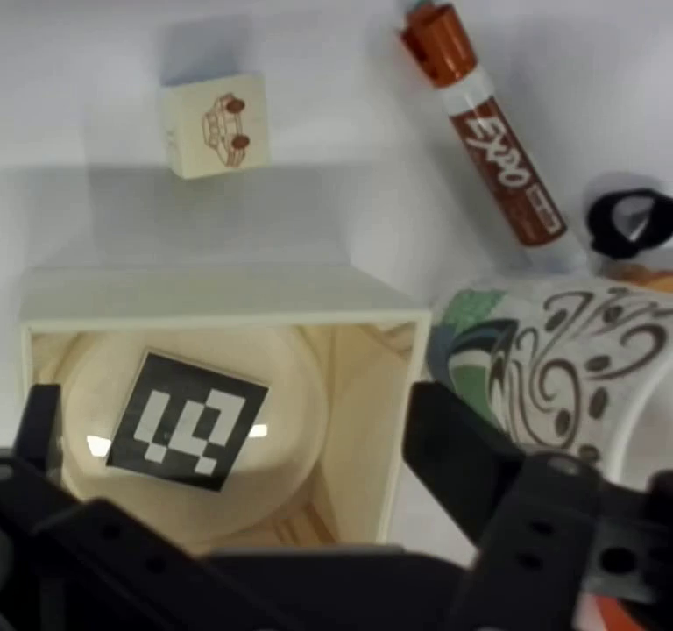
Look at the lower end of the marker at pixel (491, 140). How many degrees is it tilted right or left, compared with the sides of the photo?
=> 28° right
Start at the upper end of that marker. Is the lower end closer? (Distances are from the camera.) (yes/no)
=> No
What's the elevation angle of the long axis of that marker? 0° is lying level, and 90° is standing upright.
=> 1°
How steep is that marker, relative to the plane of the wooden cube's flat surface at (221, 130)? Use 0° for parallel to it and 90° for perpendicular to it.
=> 2°
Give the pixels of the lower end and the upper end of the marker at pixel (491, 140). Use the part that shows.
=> (565, 280) and (417, 1)
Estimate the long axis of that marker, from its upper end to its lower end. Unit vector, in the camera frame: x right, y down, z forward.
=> [0.48, 0.74, 0.47]
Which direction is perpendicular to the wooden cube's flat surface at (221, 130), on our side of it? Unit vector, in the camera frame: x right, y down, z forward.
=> [0.39, 0.26, -0.88]
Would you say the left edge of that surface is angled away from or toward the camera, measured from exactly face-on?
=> Toward
